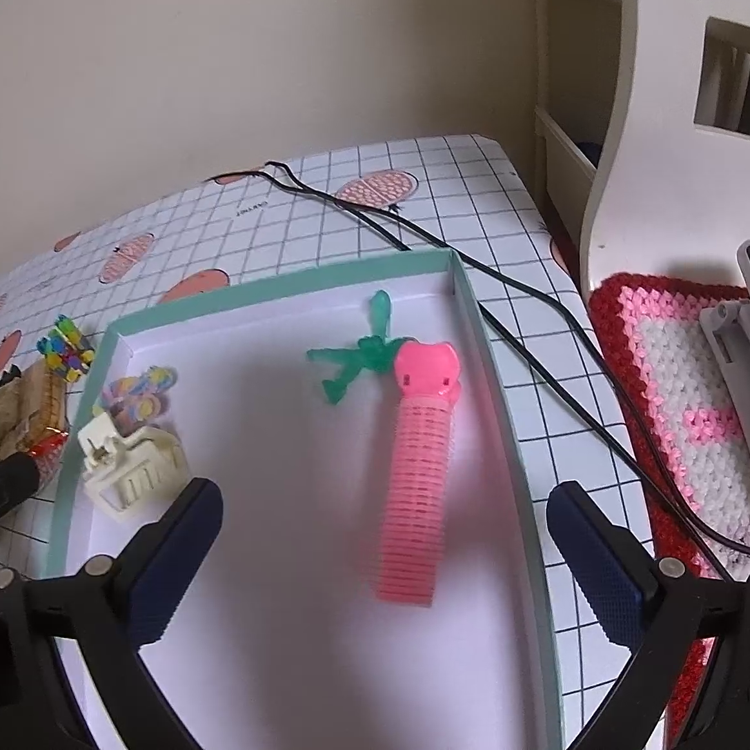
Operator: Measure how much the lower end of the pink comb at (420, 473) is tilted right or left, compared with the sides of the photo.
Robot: 6 degrees left
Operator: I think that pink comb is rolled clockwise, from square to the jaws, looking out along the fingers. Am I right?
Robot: Yes
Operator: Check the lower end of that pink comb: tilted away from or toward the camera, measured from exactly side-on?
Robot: Toward the camera
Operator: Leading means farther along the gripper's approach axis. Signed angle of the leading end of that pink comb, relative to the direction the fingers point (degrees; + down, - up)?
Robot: -47
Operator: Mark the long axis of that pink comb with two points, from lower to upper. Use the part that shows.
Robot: (403, 603) and (433, 342)
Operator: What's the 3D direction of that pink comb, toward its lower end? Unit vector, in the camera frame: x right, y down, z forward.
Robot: [-0.15, 0.88, -0.45]
